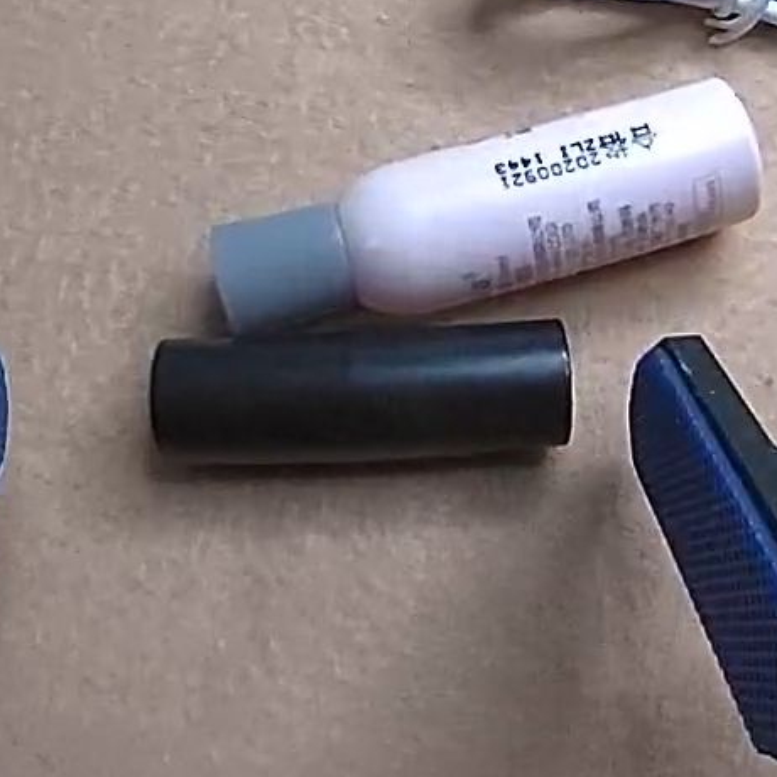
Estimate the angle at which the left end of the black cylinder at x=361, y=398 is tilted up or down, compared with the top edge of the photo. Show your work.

Ends: left x=150, y=400; right x=572, y=387
Result: down by 2°

